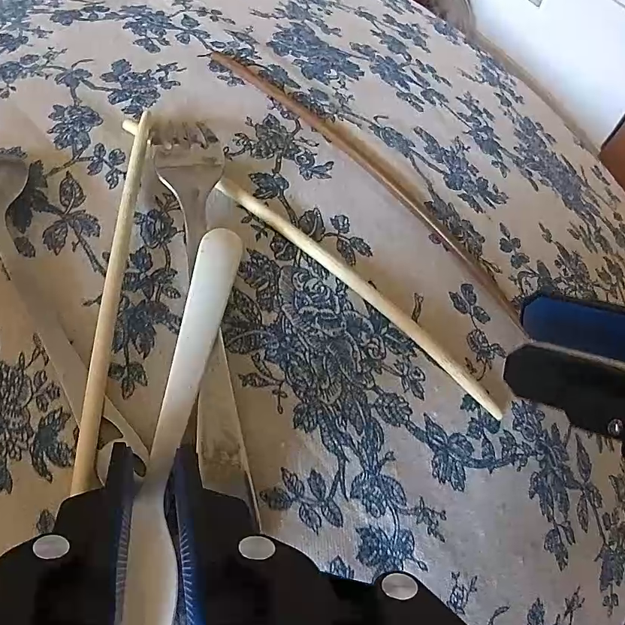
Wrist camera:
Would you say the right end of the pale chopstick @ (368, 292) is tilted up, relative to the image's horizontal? No.
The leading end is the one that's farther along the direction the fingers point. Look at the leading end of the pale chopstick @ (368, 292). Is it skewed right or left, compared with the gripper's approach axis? Left.
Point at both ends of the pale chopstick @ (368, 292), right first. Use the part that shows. (502, 417) and (219, 181)
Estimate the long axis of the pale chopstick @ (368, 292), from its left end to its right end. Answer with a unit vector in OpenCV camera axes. (0.78, 0.63, -0.05)
